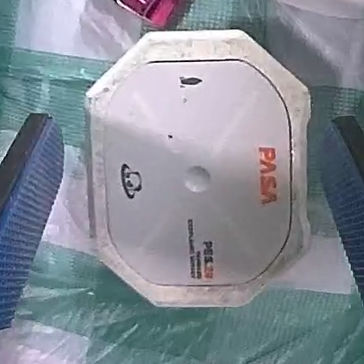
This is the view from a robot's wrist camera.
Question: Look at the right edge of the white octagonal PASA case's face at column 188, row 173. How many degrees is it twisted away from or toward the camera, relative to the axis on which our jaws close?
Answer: Toward the camera by 3°.

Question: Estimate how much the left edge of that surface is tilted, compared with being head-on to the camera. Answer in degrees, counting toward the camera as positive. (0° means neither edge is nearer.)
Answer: -3

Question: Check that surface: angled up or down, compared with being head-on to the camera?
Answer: Down.

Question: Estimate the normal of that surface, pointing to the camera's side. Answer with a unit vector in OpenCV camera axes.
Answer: x=-0.07, y=0.23, z=-0.97

